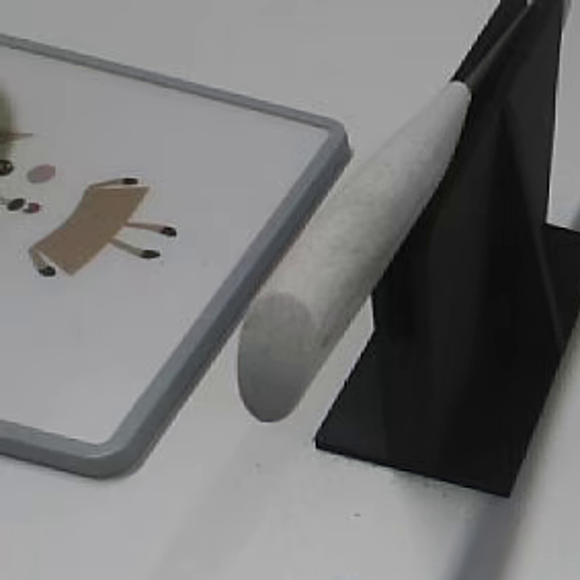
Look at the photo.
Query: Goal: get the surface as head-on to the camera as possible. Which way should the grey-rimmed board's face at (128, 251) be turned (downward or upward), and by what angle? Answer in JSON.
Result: {"turn": "down", "degrees": 48}
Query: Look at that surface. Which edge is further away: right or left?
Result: Left
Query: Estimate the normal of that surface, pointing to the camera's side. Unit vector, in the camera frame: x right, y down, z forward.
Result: x=-0.11, y=-0.71, z=-0.69
